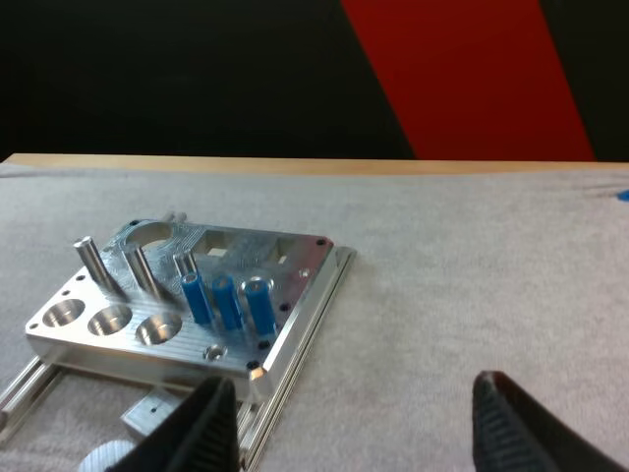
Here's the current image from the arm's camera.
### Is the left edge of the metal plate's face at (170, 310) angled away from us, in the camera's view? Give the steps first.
Normal (right, down, forward): x=-0.15, y=-0.80, z=-0.59
Result: yes

